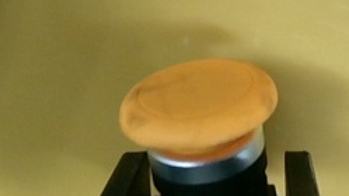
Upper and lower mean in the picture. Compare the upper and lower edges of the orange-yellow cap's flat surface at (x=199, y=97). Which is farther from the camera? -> the upper edge
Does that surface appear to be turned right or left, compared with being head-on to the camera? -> left
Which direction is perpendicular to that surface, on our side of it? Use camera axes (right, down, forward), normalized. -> x=-0.14, y=-0.84, z=-0.53
